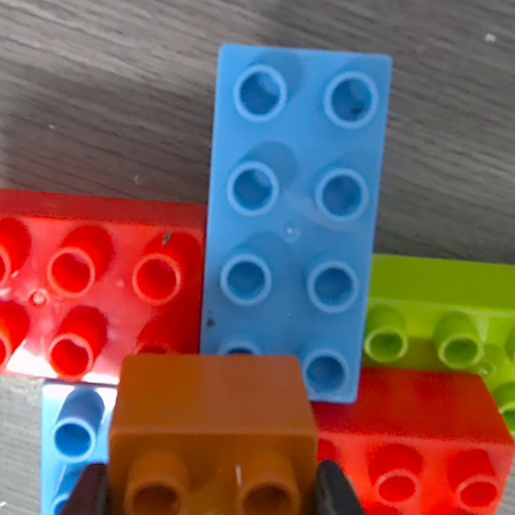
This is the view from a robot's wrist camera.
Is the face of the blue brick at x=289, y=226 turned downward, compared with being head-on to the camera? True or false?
True
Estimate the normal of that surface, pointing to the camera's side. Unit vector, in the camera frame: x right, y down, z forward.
[0.03, 0.29, -0.96]
